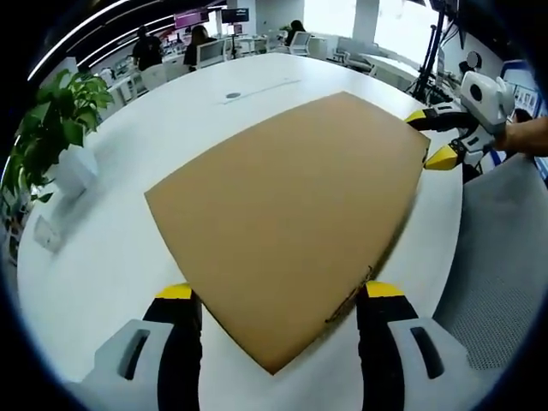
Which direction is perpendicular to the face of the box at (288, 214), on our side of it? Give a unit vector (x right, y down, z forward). (0.00, -0.55, -0.83)
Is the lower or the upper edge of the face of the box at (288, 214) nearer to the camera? Lower
